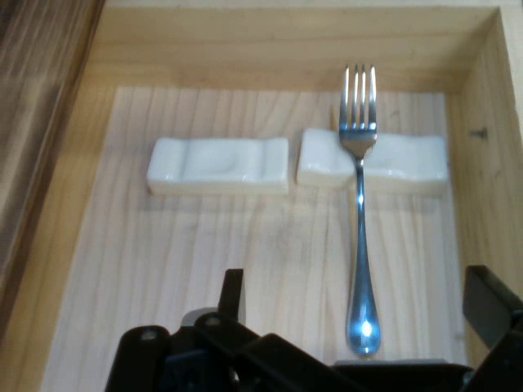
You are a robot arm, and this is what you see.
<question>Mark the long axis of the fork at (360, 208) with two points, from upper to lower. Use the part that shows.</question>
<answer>(357, 65) and (364, 354)</answer>
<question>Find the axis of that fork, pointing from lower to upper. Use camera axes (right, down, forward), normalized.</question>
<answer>(0.03, -0.96, 0.27)</answer>
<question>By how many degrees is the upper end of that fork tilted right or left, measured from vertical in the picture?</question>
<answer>left by 1°</answer>
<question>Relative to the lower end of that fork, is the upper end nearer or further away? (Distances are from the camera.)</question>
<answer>further away</answer>
